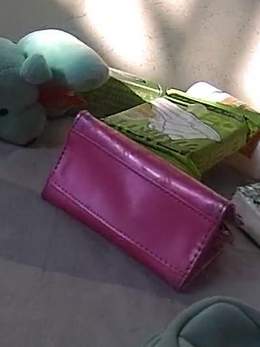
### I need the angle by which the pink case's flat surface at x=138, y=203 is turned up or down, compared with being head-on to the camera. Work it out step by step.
Normal (right, down, forward): [-0.44, -0.05, -0.90]
Result: 0°.

